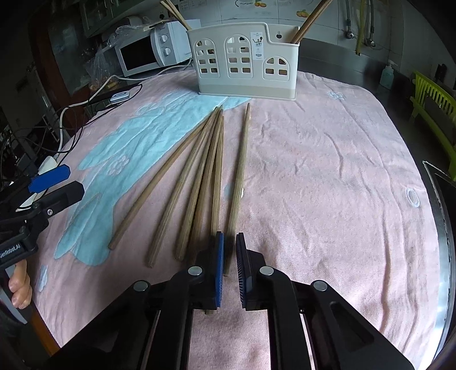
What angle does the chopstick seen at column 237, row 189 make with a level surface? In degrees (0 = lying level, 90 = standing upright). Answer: 0 degrees.
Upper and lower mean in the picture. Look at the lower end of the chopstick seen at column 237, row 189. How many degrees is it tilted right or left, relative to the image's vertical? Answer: Left by 8 degrees.
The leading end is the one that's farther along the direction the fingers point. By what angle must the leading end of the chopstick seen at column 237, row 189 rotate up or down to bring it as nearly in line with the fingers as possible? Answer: Turn it down by 40 degrees.
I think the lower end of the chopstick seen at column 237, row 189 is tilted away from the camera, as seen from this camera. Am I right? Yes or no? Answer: No.
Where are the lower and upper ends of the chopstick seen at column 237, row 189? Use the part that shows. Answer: column 224, row 275 and column 249, row 103
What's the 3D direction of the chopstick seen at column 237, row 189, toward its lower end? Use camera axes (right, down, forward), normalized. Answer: x=-0.15, y=0.78, z=-0.61
